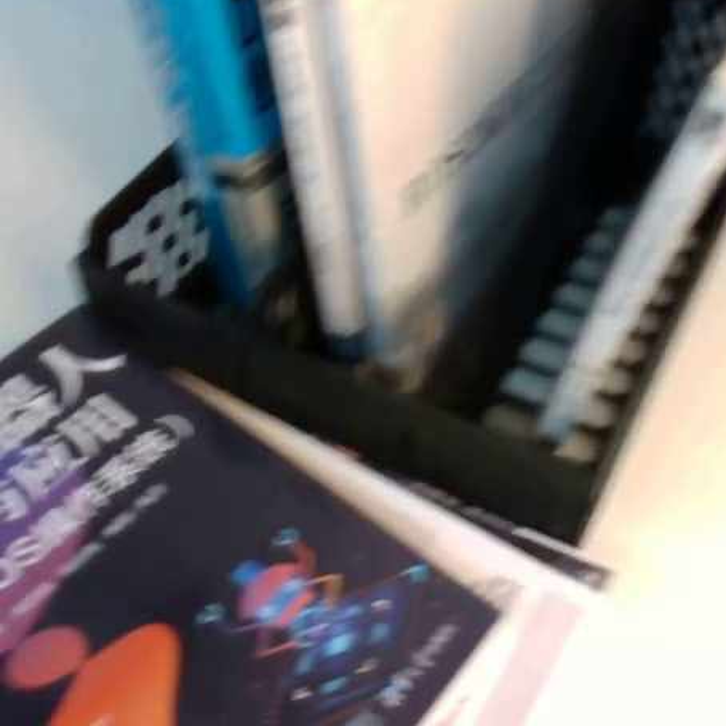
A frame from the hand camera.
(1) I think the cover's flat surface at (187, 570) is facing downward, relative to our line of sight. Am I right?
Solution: no
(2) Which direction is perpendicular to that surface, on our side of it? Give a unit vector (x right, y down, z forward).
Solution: [-0.01, -0.60, -0.80]
